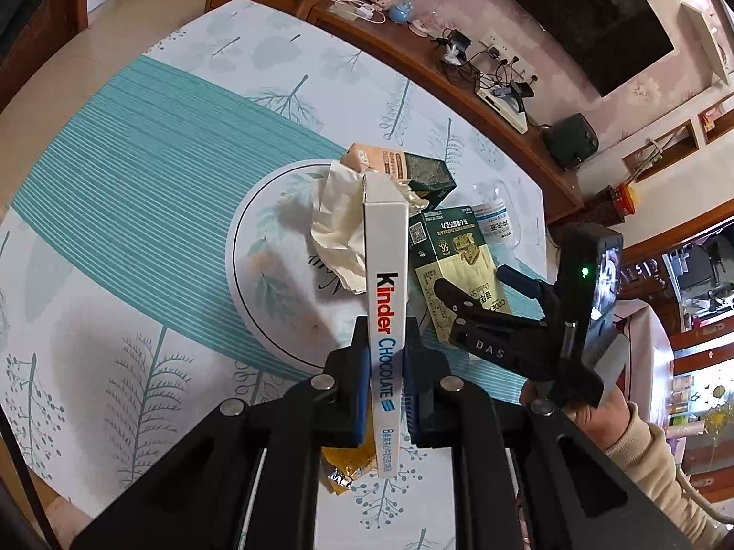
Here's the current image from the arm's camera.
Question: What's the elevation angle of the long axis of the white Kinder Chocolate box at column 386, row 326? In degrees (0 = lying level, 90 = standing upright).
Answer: 36°.

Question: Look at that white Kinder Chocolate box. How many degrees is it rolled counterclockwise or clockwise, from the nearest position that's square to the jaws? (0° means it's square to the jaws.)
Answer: Counterclockwise by 1°.

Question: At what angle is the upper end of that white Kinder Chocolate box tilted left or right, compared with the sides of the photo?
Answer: 0°.

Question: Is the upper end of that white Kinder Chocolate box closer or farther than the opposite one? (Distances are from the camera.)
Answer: Closer.

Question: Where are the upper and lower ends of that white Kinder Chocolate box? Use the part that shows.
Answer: column 385, row 172 and column 386, row 478

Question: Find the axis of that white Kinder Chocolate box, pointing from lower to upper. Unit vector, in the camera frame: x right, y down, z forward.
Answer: [-0.03, -0.90, -0.44]

